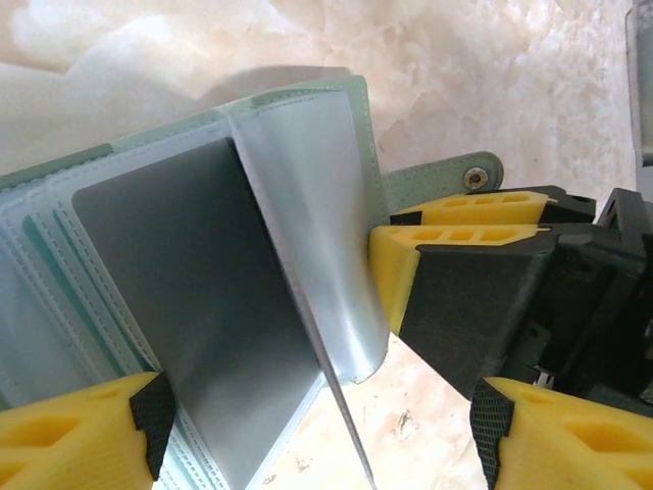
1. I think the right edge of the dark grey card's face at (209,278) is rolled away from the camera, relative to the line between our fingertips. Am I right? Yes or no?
Yes
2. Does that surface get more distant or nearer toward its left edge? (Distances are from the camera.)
Nearer
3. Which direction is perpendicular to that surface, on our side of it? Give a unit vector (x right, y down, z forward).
[0.81, -0.04, -0.59]
